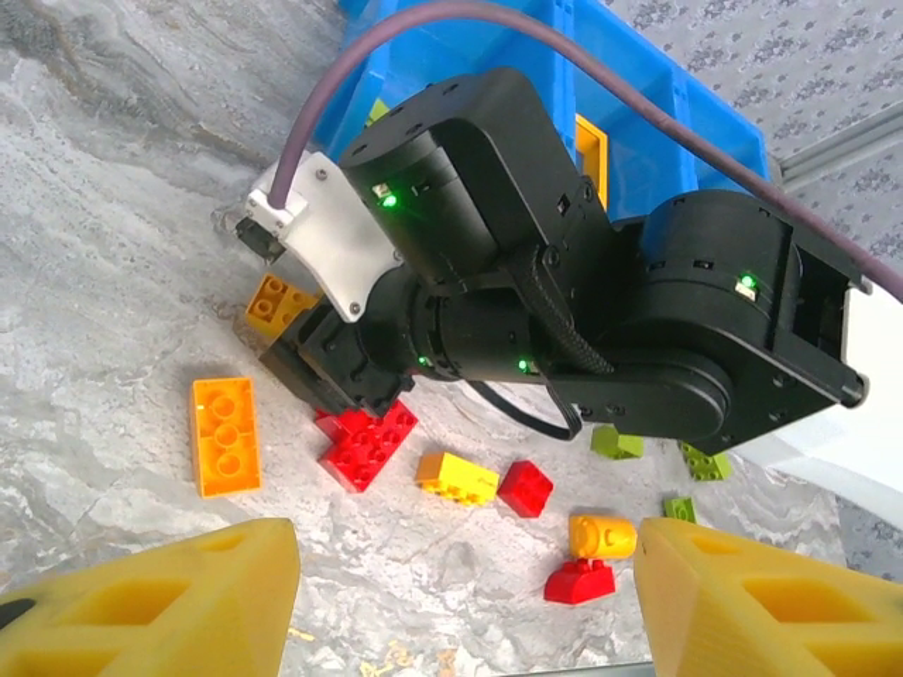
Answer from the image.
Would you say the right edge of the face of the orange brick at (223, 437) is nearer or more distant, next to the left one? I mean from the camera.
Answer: More distant
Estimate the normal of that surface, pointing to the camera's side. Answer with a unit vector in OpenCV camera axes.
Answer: x=0.52, y=-0.26, z=-0.82
